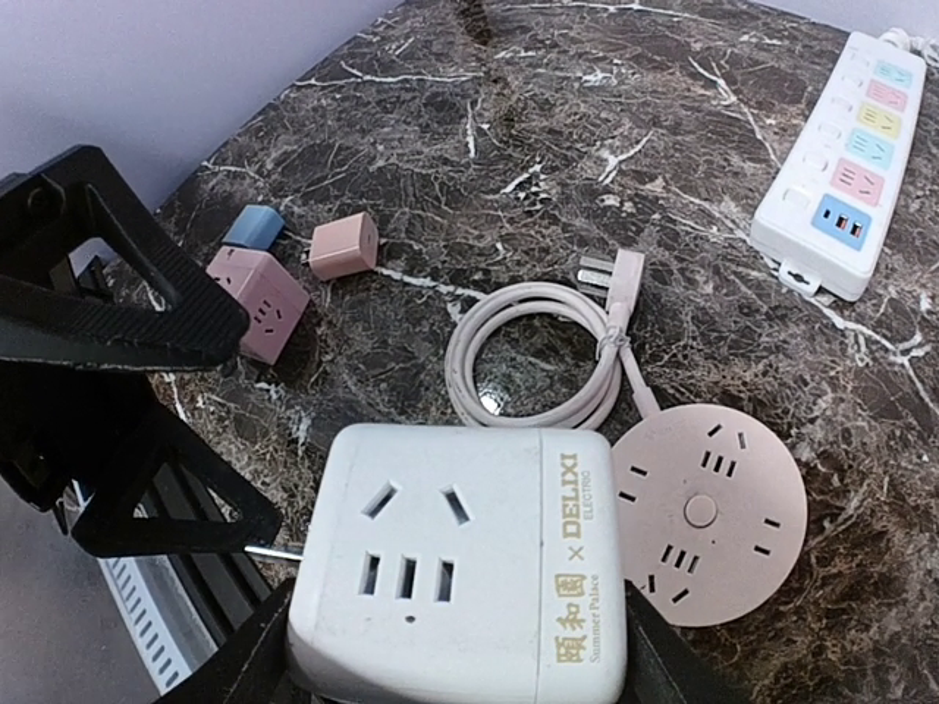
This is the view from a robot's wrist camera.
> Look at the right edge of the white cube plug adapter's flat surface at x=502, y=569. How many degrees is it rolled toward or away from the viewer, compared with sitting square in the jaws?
5° toward
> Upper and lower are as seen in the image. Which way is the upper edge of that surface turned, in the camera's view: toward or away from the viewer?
Away
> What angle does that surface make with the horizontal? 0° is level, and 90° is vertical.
19°
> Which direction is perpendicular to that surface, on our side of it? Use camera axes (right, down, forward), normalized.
x=-0.08, y=-0.70, z=-0.71
